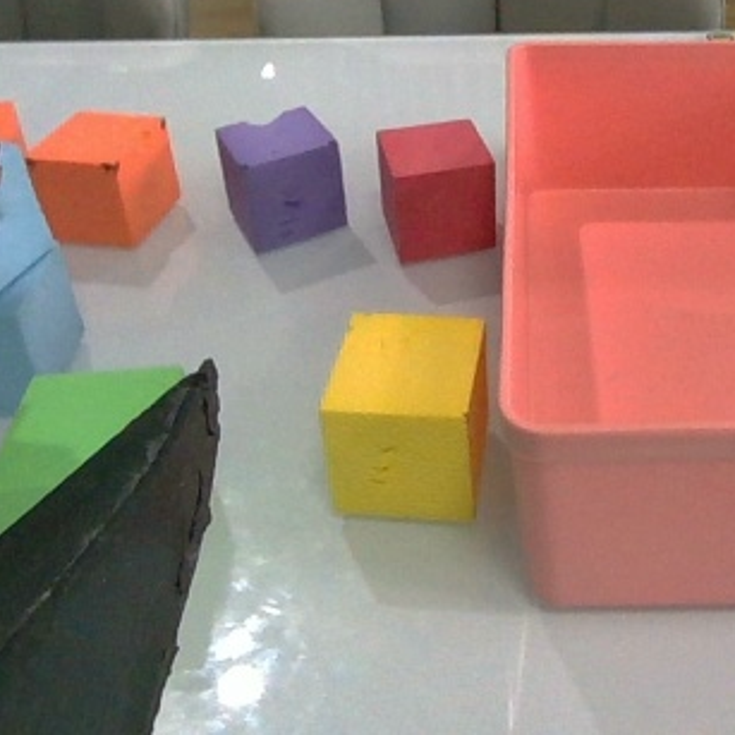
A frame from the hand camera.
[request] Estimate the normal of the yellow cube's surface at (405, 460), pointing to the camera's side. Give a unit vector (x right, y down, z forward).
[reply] x=-0.23, y=0.66, z=-0.71
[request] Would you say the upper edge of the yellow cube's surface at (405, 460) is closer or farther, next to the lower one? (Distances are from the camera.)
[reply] closer
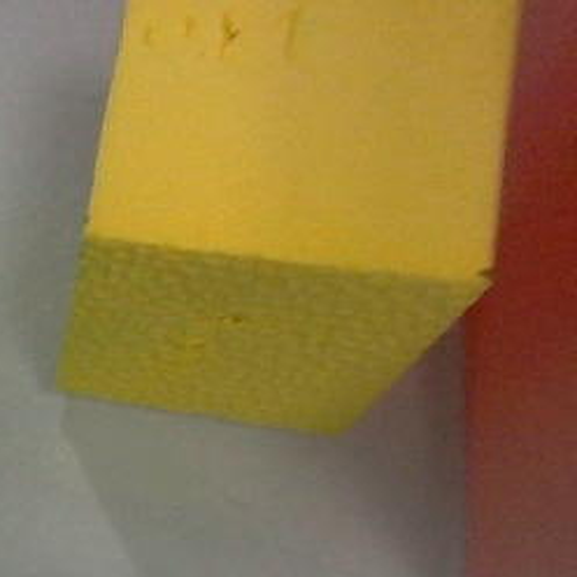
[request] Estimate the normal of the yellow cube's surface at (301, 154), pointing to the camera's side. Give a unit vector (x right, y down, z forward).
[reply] x=0.25, y=-0.48, z=-0.84
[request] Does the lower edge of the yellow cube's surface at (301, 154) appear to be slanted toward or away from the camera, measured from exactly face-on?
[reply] toward
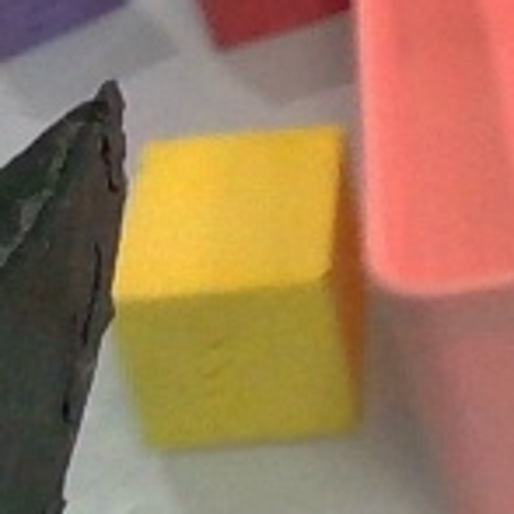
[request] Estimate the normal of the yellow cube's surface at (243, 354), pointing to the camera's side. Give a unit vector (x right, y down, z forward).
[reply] x=-0.11, y=0.72, z=-0.69
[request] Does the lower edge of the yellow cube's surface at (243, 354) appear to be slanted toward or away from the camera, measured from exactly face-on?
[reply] away
